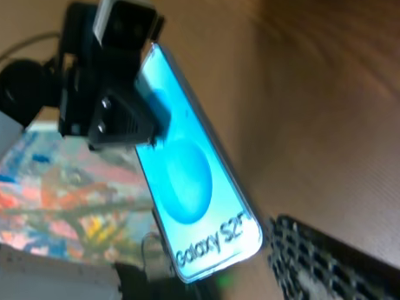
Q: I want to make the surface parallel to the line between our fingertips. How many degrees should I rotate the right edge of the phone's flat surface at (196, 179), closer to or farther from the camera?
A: Turn it 63 deg farther from the camera
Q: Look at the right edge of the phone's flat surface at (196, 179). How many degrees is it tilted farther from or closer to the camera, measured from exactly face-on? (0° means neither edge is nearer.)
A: 48 deg closer
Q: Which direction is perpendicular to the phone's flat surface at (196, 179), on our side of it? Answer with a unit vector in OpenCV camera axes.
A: [-0.73, -0.01, -0.68]
